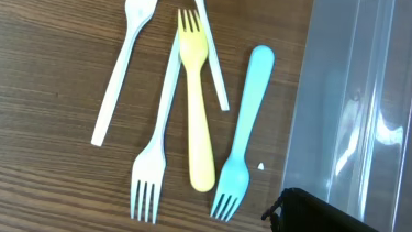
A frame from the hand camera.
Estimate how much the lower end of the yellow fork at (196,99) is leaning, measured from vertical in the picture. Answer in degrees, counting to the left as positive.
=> -4
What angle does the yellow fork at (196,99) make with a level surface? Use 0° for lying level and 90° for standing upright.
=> 0°
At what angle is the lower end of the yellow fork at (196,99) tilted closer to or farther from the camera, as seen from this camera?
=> closer by 4°
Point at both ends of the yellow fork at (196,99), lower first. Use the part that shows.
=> (202,191) and (189,9)
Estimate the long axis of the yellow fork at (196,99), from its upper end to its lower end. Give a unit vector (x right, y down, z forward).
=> x=0.06, y=1.00, z=-0.02
